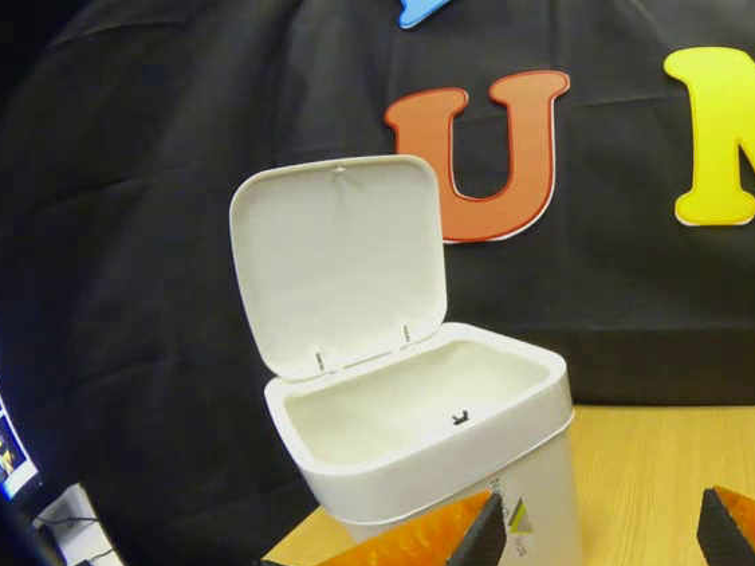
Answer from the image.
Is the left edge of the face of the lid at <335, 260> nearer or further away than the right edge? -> nearer
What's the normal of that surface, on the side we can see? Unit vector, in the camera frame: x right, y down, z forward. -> [0.42, 0.15, -0.90]
